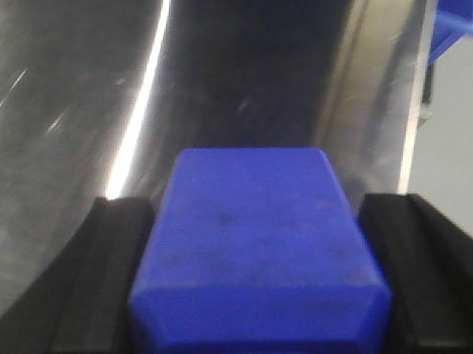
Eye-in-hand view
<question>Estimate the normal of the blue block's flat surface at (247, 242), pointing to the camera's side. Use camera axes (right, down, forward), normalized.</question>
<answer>(-0.02, -0.90, -0.44)</answer>
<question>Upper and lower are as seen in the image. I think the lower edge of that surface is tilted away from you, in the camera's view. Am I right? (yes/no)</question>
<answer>No</answer>
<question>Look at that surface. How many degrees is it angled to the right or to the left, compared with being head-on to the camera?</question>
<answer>Left by 2 degrees</answer>
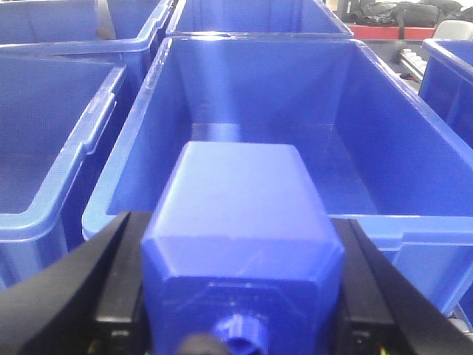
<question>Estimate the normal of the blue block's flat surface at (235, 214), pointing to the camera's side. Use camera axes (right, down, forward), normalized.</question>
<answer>(0.01, -0.86, -0.52)</answer>
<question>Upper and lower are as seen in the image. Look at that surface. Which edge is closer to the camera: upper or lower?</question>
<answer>Lower</answer>
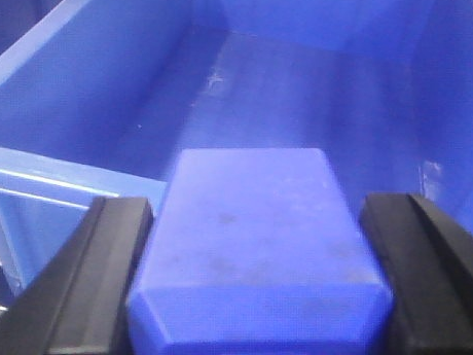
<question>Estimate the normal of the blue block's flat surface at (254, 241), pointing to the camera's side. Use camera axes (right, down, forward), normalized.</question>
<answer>(0.02, -0.85, -0.53)</answer>
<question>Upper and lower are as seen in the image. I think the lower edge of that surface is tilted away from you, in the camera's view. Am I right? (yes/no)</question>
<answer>No</answer>
